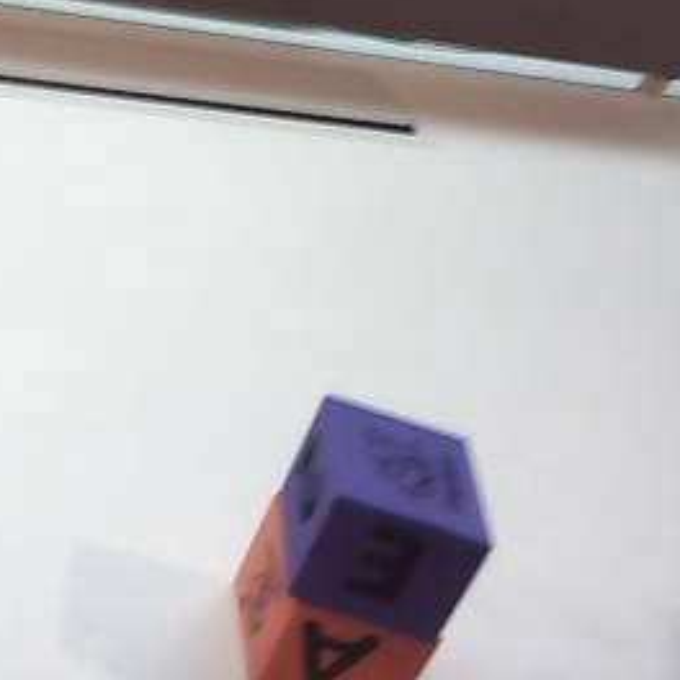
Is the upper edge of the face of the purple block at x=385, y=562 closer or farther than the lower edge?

Closer

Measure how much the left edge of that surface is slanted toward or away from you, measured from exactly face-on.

Toward me by 6 degrees

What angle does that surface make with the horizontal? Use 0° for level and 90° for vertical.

89 degrees

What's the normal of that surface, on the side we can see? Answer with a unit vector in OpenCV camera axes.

x=0.07, y=0.59, z=-0.81

